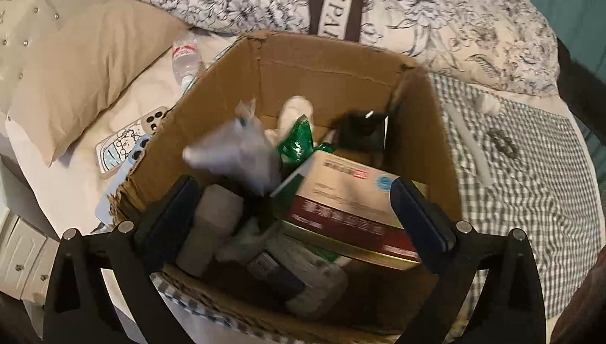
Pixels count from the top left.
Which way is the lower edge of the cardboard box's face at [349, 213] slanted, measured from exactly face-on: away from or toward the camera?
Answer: toward
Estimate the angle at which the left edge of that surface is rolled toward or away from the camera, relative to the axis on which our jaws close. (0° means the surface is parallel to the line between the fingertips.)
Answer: 3° toward
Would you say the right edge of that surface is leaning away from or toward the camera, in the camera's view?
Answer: away
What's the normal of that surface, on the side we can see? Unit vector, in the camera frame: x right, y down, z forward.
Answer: x=0.09, y=-0.53, z=-0.84
